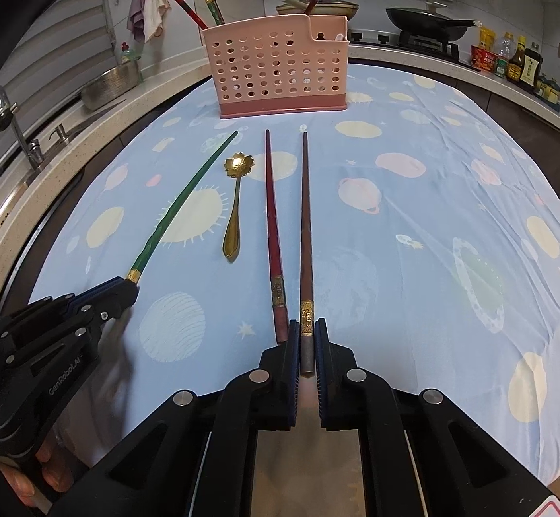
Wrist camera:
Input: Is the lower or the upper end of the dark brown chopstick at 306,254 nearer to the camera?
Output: Lower.
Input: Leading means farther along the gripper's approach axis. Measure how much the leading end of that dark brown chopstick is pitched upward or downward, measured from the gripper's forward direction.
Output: 41 degrees up.
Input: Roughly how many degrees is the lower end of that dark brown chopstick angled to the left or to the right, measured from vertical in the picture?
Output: 0 degrees.
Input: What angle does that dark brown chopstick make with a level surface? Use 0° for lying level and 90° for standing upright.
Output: 1 degree.
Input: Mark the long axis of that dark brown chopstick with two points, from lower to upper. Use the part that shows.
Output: 307,376 and 305,132
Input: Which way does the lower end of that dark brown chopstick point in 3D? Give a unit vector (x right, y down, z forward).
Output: x=-0.05, y=0.81, z=-0.59
